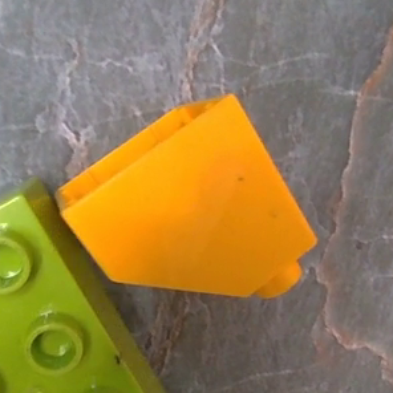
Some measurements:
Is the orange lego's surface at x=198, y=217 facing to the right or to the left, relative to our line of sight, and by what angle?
right by 17 degrees
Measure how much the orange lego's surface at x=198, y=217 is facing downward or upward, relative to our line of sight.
down by 9 degrees
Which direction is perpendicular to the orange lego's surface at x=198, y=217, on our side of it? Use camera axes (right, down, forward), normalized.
x=0.29, y=0.11, z=-0.95
